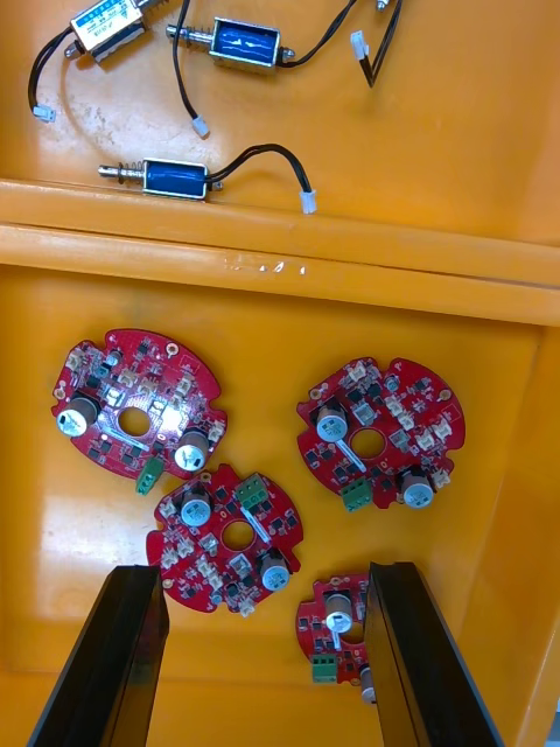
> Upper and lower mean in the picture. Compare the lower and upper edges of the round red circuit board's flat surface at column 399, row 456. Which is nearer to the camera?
upper
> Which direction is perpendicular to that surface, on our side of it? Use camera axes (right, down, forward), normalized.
[-0.08, 0.37, -0.93]
